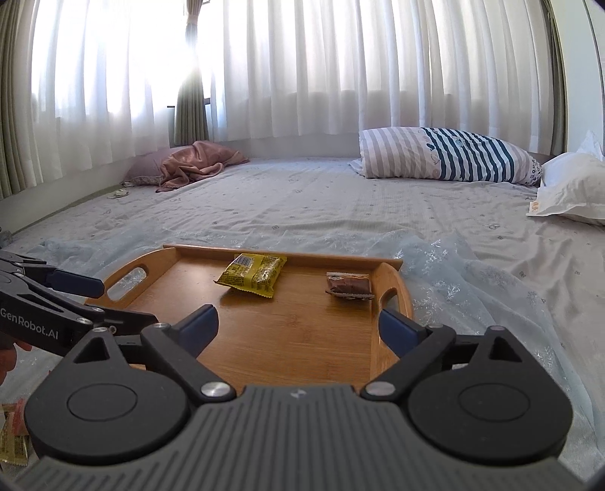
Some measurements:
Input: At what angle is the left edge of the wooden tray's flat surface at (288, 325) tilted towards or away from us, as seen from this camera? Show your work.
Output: Normal (right, down, forward): x=-0.04, y=-0.90, z=-0.43
Result: 6 deg away.
